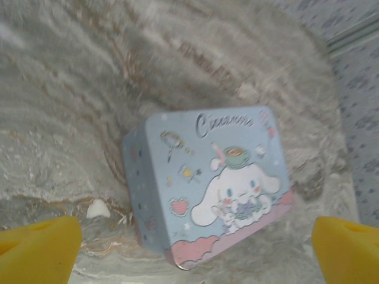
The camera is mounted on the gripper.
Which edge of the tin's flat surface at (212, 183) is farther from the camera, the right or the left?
Right.
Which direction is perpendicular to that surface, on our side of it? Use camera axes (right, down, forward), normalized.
(0.54, -0.21, -0.82)
